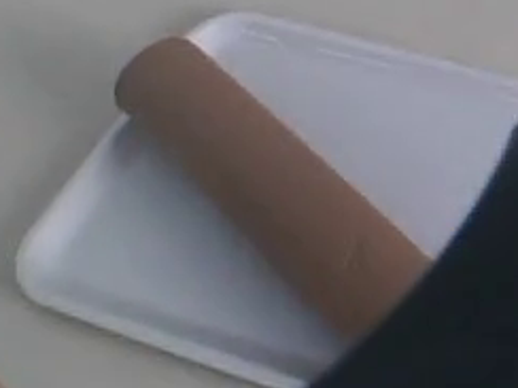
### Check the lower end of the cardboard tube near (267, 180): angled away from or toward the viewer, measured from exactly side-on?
toward the viewer

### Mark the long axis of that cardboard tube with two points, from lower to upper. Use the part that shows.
(390, 310) and (143, 50)

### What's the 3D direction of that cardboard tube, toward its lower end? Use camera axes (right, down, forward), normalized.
(0.56, 0.60, -0.57)

